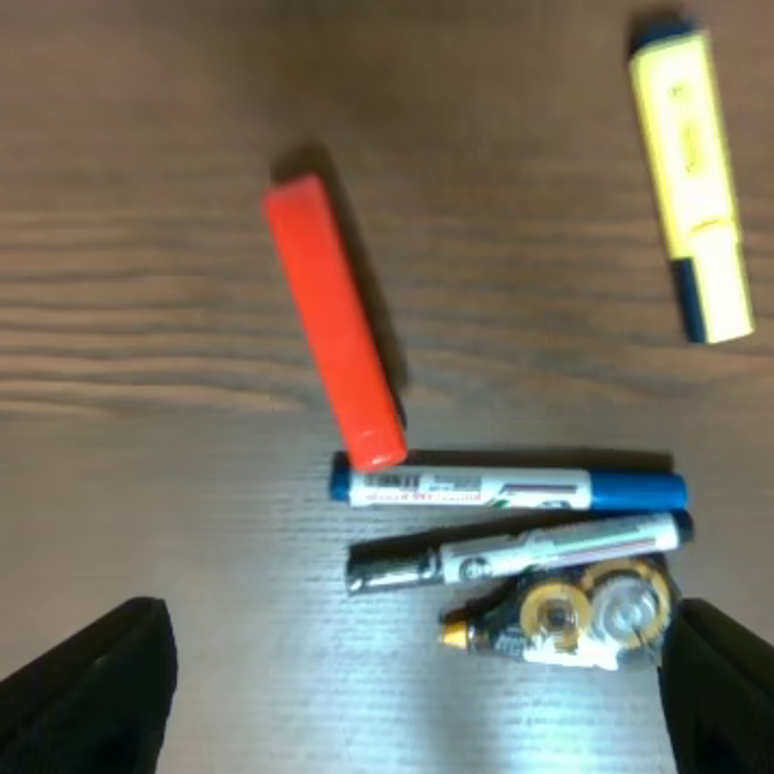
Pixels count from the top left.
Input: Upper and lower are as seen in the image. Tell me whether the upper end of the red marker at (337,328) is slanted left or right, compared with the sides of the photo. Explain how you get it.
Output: Ends: upper (290,182); lower (383,468)
Result: left
